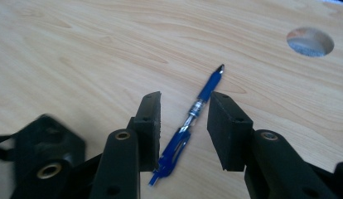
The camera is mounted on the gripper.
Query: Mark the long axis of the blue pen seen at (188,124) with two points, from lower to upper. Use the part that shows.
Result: (153,187) and (221,64)
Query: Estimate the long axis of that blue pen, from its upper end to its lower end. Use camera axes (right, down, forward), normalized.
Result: (-0.49, 0.79, -0.37)
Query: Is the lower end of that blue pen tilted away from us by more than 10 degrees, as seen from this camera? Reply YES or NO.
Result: NO
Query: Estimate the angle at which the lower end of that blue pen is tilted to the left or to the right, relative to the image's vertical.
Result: 29 degrees to the left
